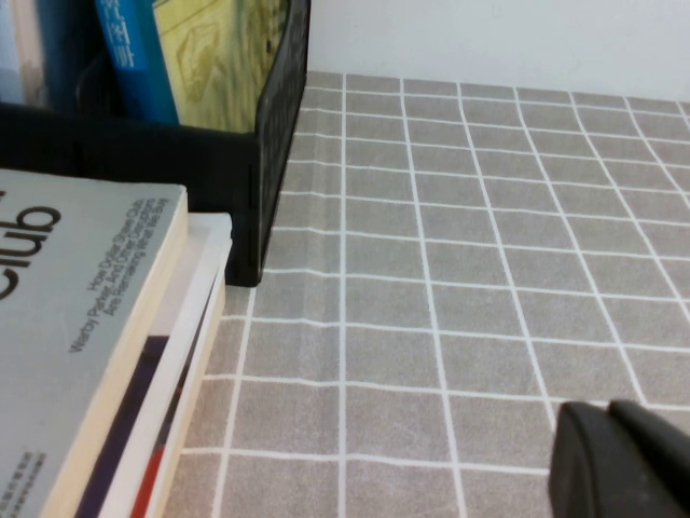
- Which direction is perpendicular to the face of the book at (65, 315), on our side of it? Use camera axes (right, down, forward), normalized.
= (0.12, -0.77, -0.63)
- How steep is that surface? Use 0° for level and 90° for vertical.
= 1 degree
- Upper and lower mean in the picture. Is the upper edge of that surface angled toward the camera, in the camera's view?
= no
